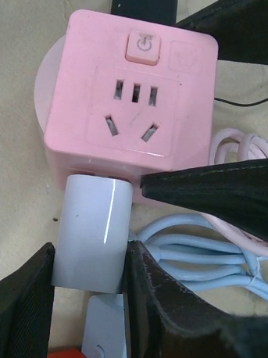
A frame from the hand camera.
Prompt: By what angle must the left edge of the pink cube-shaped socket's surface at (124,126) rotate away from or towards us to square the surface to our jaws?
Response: turn it away from us by 4°

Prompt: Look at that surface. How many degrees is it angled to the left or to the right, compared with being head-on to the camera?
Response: right by 7°

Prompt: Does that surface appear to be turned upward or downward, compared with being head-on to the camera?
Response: up

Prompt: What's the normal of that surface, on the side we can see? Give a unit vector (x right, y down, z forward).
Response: (0.15, -0.23, -0.96)

